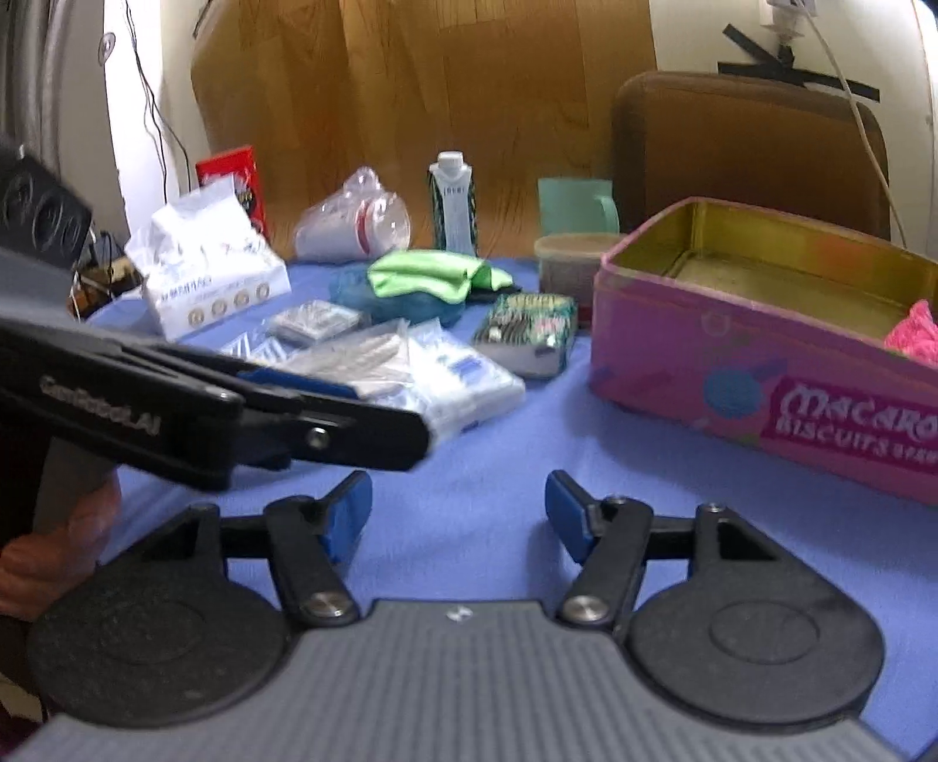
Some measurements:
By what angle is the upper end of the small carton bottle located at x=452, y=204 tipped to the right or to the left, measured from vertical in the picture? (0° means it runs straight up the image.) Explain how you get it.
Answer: Ends: upper x=446, y=150; lower x=458, y=258
Result: 6° to the left.
